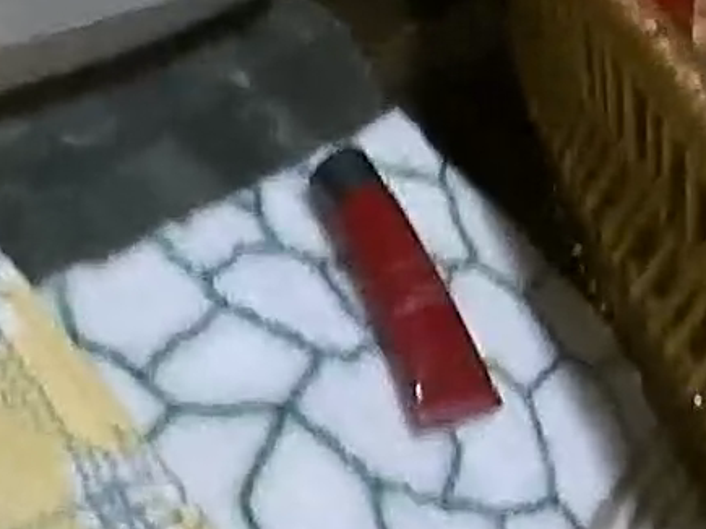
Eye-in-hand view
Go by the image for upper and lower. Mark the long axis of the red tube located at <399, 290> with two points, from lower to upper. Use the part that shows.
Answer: <462, 430> and <327, 154>
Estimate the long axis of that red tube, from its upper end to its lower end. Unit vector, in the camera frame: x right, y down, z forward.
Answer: (0.45, 0.83, -0.34)
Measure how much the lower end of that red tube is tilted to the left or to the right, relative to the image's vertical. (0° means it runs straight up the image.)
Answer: 26° to the right
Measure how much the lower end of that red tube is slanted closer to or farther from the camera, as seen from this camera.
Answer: 18° closer to the camera
